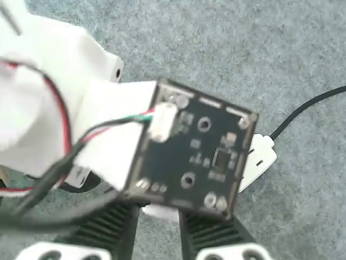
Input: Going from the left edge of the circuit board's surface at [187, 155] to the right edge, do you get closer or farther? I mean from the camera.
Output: Farther.
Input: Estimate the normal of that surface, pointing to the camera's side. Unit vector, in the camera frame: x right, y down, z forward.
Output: (0.15, 0.01, -0.99)
